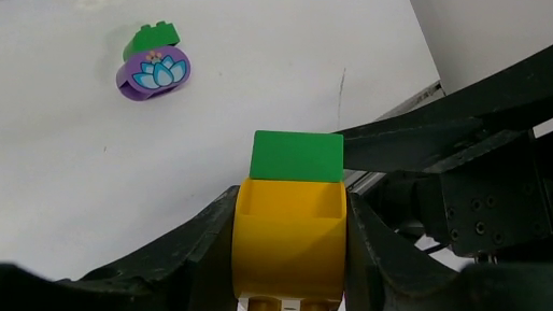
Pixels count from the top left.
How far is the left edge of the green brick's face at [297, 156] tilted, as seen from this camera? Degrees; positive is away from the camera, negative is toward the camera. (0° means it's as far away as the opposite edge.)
0
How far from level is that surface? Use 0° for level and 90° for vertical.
40 deg
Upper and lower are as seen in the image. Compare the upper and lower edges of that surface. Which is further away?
upper
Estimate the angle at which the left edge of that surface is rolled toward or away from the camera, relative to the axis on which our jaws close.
2 deg toward
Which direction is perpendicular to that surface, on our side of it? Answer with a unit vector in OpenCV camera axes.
x=-0.04, y=-0.48, z=-0.88
